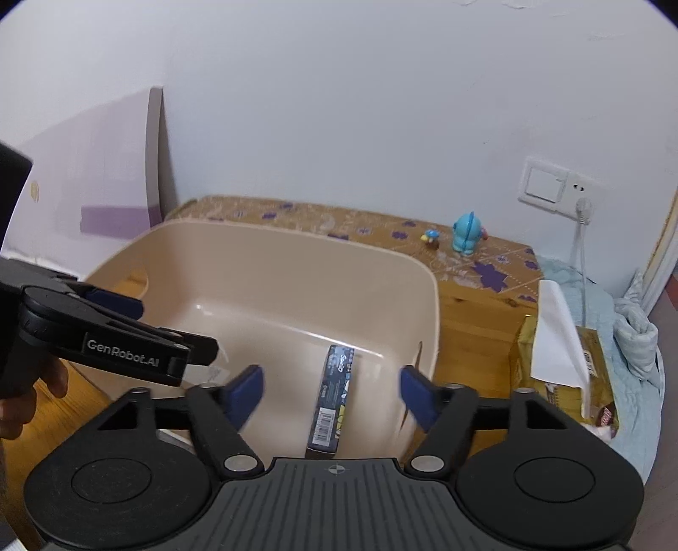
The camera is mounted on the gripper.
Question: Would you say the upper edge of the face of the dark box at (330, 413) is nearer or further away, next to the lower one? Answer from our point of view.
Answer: further away

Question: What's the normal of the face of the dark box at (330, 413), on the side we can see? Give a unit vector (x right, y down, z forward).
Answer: [0.01, -0.83, -0.56]

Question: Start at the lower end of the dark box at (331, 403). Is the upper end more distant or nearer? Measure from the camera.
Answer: more distant

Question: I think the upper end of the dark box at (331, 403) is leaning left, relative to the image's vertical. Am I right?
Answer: no

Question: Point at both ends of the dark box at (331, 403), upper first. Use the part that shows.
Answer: (342, 345) and (319, 460)

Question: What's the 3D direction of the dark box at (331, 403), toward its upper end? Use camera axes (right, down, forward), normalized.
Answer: [0.15, -0.56, 0.82]

